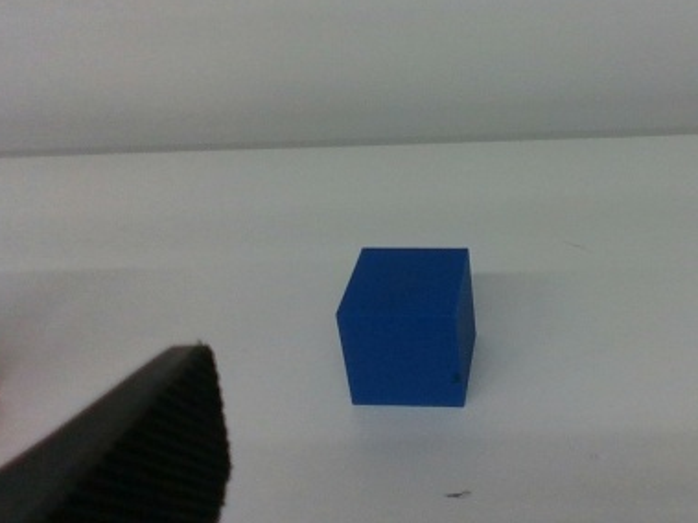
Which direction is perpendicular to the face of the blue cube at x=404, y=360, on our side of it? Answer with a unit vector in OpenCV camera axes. [-0.23, 0.58, -0.78]
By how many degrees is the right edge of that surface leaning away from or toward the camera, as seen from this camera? Toward by 13 deg.
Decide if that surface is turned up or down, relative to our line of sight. Down.
